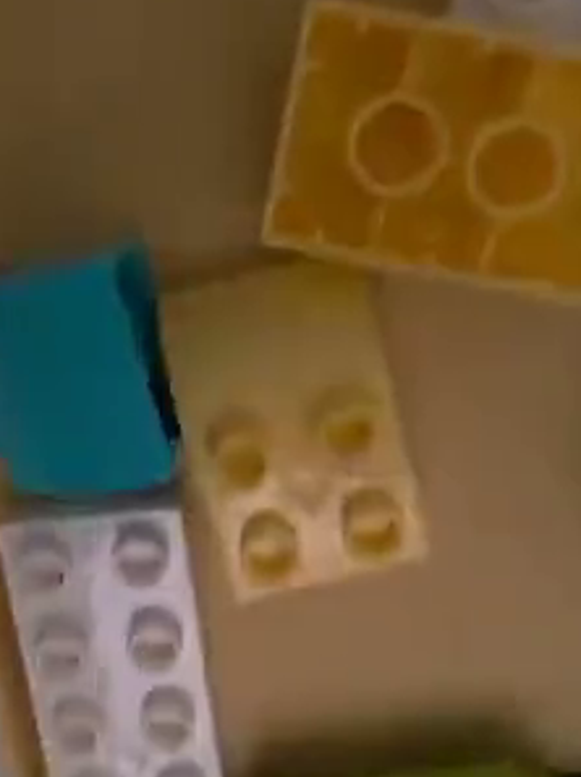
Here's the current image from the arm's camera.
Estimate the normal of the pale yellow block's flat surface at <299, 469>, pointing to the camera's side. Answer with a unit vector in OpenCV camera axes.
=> (0.01, 0.15, -0.99)
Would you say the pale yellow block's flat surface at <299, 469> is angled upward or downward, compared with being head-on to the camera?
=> Down
